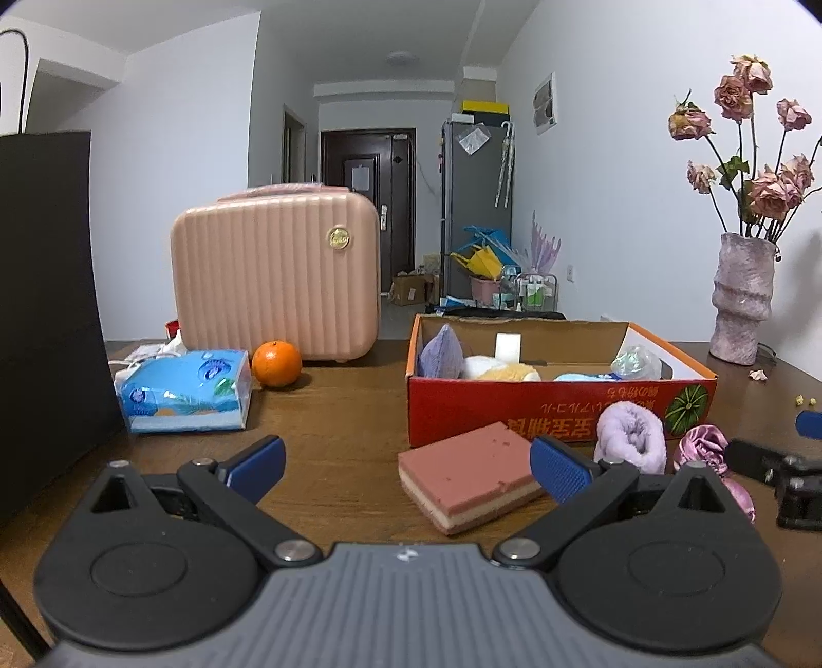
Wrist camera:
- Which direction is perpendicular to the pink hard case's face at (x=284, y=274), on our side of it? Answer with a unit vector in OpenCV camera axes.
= [0.05, 0.28, -0.96]
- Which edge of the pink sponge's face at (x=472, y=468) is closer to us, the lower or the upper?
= Lower.
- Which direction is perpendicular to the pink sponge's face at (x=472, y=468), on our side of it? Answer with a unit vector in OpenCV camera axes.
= [0.01, -0.95, -0.31]
